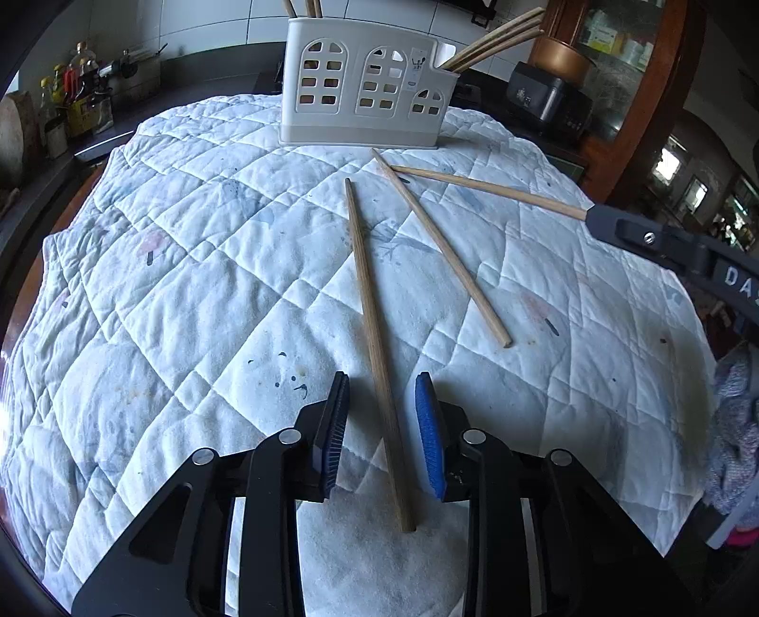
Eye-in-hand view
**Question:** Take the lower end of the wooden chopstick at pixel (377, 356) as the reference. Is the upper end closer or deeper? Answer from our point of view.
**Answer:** deeper

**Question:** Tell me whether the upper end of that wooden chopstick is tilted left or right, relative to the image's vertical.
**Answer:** left

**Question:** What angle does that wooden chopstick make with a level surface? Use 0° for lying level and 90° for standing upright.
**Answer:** 1°

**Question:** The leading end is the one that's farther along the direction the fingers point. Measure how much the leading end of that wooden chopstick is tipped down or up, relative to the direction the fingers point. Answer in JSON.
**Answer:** {"direction": "up", "degrees": 40}

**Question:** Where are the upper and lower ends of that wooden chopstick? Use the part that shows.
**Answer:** (348, 177) and (409, 531)

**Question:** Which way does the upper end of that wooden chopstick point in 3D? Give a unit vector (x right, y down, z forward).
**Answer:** (-0.16, -0.82, 0.55)

